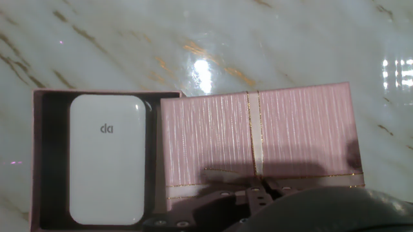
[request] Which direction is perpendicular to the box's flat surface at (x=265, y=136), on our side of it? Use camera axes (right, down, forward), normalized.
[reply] [-0.08, -0.11, -0.99]
